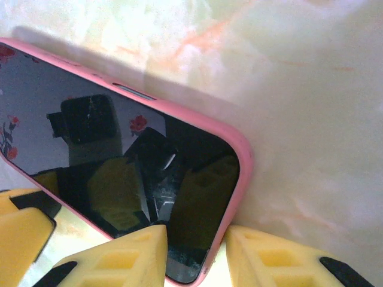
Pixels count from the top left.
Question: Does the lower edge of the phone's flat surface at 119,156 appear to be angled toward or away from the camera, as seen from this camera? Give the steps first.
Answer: Normal (right, down, forward): [-0.46, 0.24, -0.86]
Result: Away from the camera

